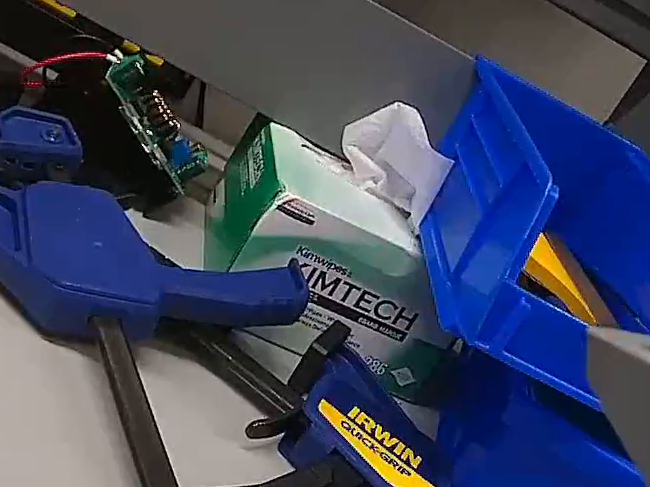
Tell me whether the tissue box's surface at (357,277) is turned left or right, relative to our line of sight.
right
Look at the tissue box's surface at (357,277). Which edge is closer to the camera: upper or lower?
the upper edge
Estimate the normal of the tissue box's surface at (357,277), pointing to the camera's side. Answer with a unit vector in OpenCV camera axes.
x=0.13, y=0.40, z=-0.91
